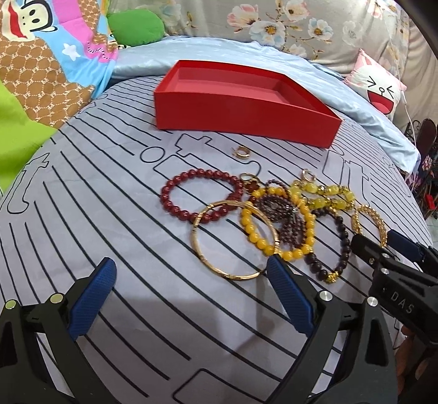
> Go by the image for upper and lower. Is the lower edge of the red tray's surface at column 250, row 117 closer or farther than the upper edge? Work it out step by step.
Normal (right, down, forward): (0.03, 0.80, -0.59)
Result: Farther.
